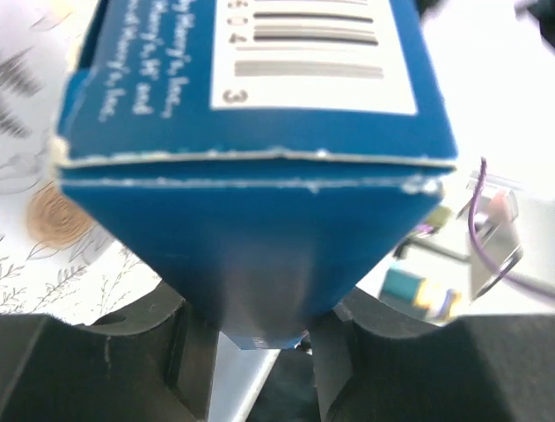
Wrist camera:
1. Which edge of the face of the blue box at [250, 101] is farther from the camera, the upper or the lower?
Upper.
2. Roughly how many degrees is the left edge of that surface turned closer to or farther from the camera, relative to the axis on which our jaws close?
0 degrees.
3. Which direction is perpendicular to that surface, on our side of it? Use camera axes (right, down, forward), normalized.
x=0.03, y=-0.38, z=-0.93
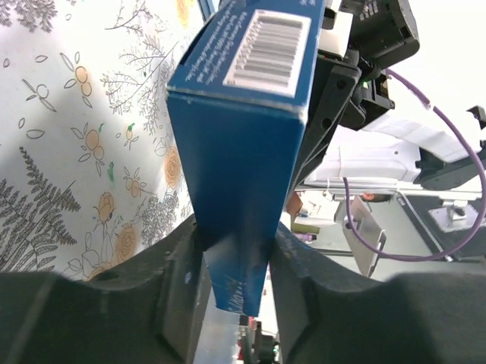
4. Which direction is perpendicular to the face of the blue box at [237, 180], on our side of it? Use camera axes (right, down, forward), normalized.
x=-0.15, y=0.79, z=-0.59
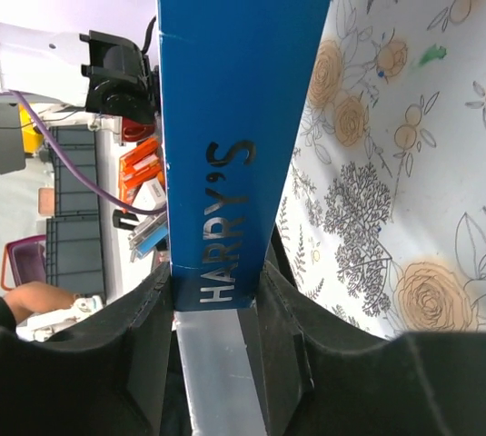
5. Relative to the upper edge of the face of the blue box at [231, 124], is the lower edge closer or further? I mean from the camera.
Further.
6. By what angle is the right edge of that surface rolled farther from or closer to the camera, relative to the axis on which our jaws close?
7 degrees farther.
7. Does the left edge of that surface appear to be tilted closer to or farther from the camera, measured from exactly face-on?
Closer.
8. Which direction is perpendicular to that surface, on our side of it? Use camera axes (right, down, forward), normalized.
x=0.16, y=0.70, z=-0.70
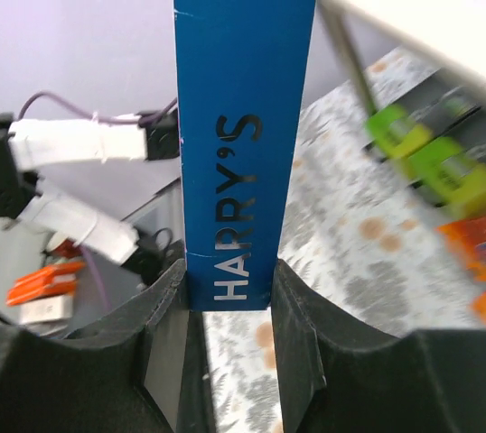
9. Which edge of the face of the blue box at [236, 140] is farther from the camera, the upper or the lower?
Lower.
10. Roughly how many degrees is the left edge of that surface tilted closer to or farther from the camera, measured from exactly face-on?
2 degrees closer.
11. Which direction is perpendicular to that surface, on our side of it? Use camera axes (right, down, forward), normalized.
x=0.05, y=0.58, z=-0.81
